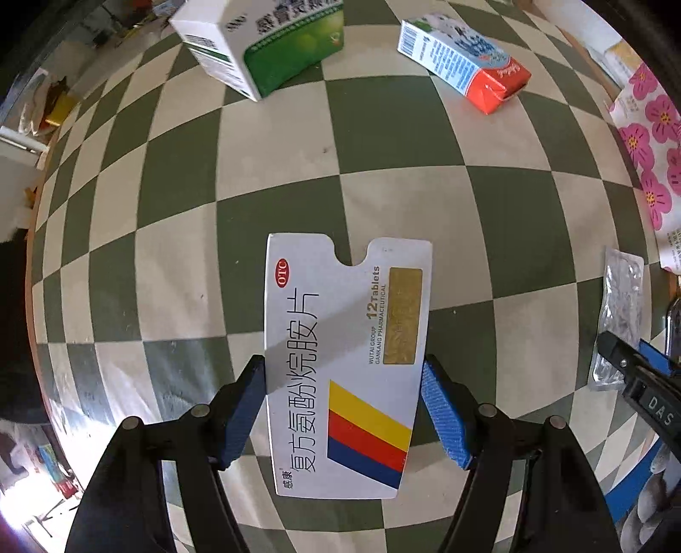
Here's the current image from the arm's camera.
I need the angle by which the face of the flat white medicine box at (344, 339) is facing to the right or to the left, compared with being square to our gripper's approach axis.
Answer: 1 degree to the right
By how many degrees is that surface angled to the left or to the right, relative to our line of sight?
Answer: 2 degrees to the right
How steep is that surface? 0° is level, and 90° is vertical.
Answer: 5 degrees
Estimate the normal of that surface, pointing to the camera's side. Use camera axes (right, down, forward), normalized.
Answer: [0.02, -0.04, -1.00]
